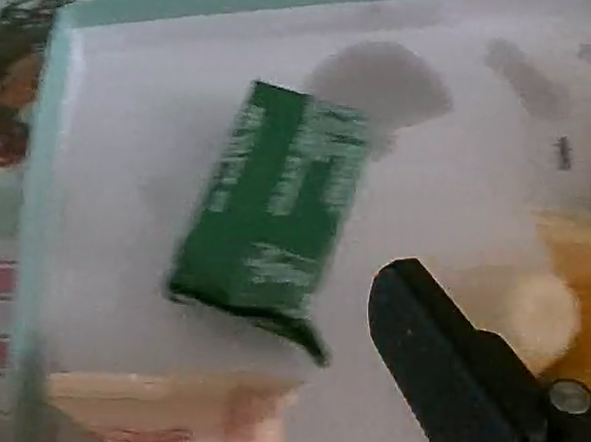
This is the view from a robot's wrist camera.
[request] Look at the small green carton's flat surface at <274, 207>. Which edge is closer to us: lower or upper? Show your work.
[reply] Normal (right, down, forward): [0.02, -0.35, -0.94]
Result: the lower edge
